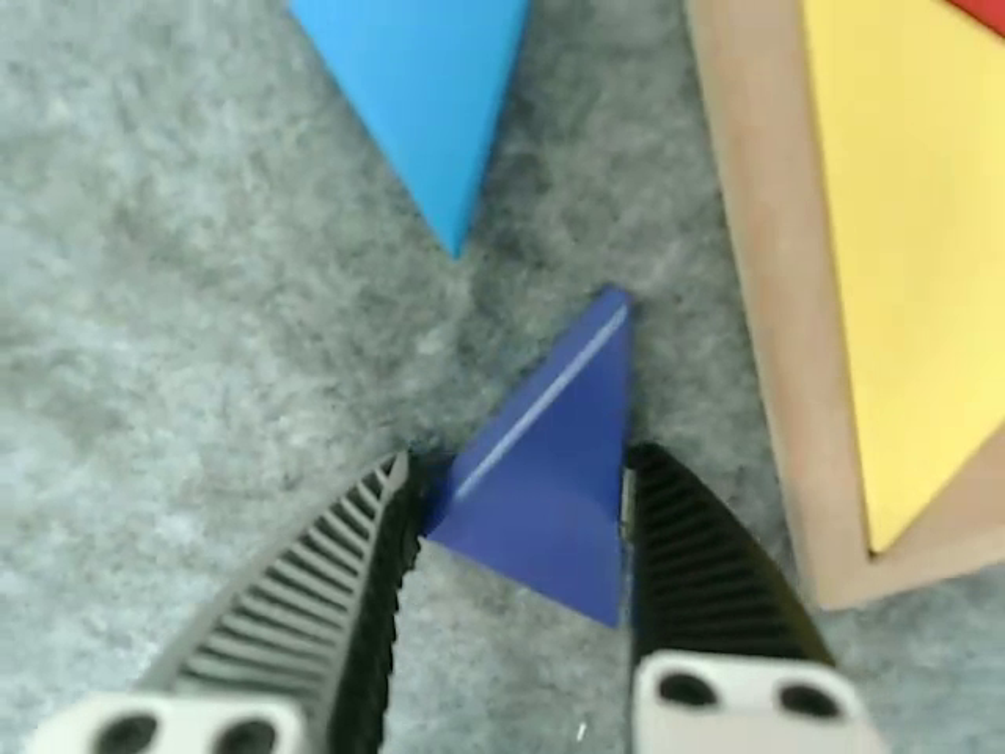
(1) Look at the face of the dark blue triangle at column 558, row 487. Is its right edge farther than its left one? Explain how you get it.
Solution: Normal (right, down, forward): x=0.08, y=0.48, z=-0.87
Result: Yes.
